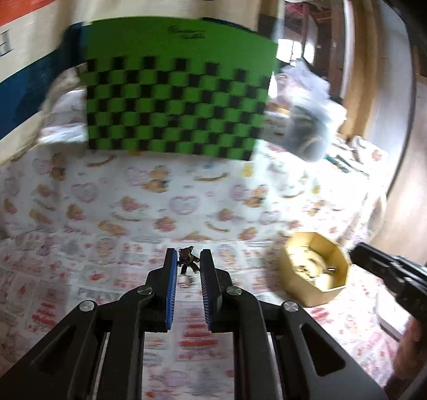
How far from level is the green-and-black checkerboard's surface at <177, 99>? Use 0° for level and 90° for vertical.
87°.
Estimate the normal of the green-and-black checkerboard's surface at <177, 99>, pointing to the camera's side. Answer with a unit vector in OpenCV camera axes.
(0.18, 0.62, -0.76)
